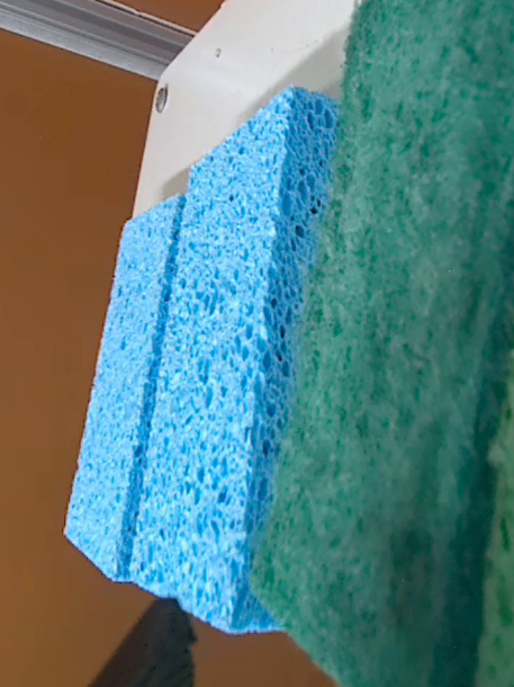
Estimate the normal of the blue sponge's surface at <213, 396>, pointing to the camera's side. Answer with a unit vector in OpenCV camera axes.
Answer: (-0.91, -0.16, -0.39)
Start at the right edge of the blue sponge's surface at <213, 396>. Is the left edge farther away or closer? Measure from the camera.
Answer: farther away
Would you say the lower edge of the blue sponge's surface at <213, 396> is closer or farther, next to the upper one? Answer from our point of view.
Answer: closer
